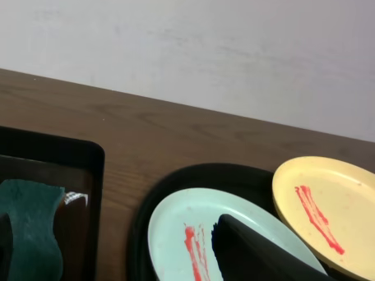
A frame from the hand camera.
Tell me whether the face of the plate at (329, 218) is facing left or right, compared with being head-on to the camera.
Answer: right
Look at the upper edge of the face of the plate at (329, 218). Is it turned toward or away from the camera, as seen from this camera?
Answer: away from the camera
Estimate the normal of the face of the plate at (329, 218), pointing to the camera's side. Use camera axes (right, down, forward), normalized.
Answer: [0.24, -0.71, -0.66]
